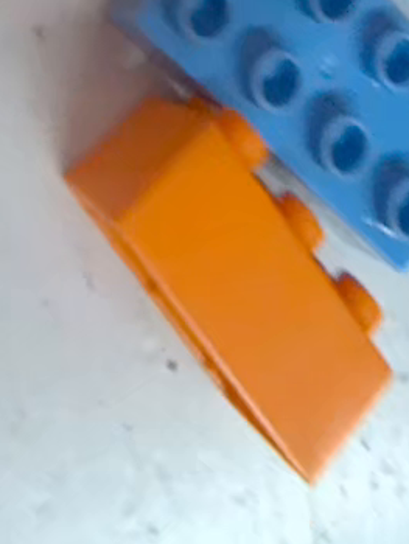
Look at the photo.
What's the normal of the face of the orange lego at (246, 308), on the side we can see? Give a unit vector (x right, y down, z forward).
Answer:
x=0.36, y=0.26, z=-0.90
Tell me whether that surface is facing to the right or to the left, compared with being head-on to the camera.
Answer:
To the right.
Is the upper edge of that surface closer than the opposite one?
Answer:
Yes.
